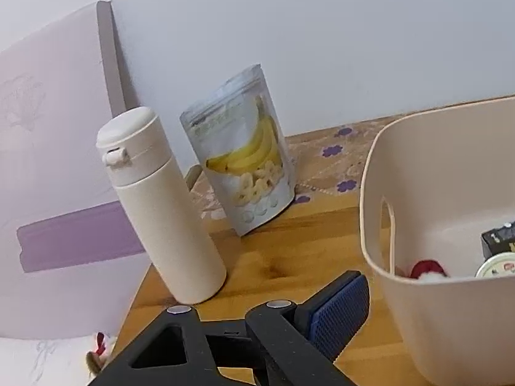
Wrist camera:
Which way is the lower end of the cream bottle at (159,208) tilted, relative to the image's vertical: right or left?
right
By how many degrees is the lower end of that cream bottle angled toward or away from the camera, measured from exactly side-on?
away by 26 degrees
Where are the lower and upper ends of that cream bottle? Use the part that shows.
(208,298) and (120,114)
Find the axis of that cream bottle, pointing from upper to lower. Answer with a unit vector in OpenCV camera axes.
x=0.32, y=0.82, z=0.47
